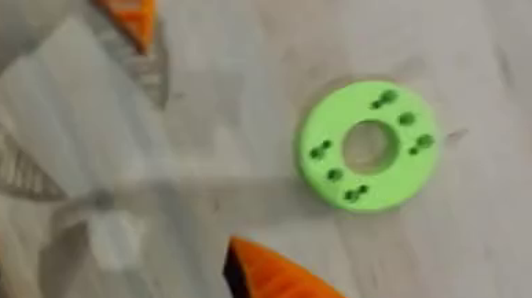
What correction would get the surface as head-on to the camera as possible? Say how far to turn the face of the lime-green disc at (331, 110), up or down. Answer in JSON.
{"turn": "down", "degrees": 8}
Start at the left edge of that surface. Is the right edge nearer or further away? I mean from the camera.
further away
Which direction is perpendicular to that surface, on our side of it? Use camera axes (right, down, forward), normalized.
x=0.19, y=-0.06, z=-0.98
